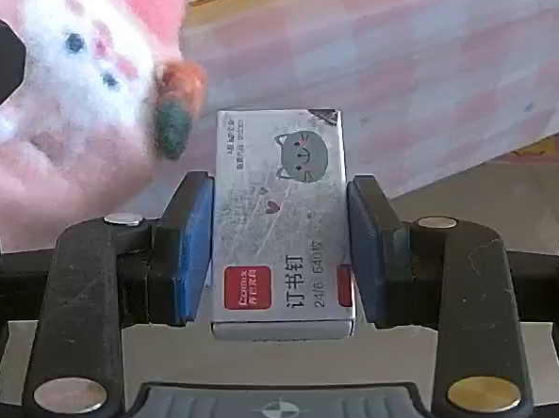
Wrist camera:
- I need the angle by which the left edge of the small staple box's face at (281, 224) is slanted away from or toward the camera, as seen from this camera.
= toward by 1 degree
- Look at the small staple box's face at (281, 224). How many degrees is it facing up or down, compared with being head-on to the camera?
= up by 24 degrees
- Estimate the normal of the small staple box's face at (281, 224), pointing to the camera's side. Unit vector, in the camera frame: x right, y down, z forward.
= x=0.02, y=-0.43, z=-0.90
